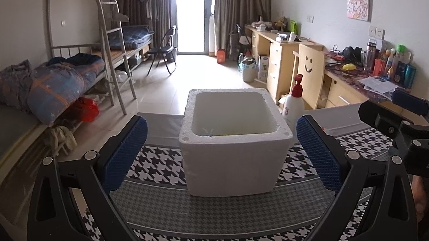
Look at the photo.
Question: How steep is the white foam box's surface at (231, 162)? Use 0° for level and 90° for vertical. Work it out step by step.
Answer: Normal (right, down, forward): [0.03, 0.59, -0.81]
Up: [0.01, -0.81, -0.59]
Result: 90 deg.

